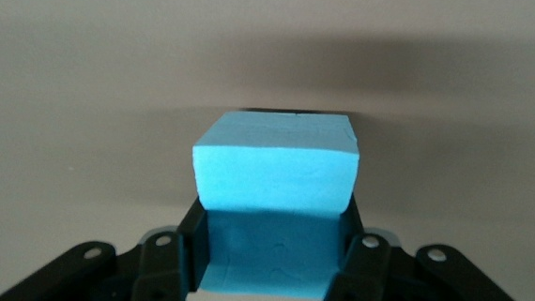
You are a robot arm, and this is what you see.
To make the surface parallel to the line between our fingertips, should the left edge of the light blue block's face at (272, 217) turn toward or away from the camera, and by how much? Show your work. Normal (right, down, forward): [-0.14, 0.38, -0.92]
Line between the fingertips: [1.00, -0.01, -0.09]
Result: Turn it 3° toward the camera.
